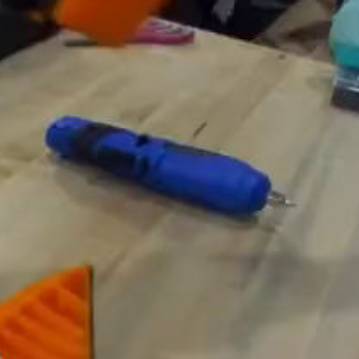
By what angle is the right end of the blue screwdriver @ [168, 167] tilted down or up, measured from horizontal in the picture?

18° down

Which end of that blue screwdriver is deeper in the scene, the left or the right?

The left end

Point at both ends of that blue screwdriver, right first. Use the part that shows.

[292, 208] and [48, 128]

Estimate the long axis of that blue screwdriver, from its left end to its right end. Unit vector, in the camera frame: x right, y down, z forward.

(0.92, 0.31, -0.23)

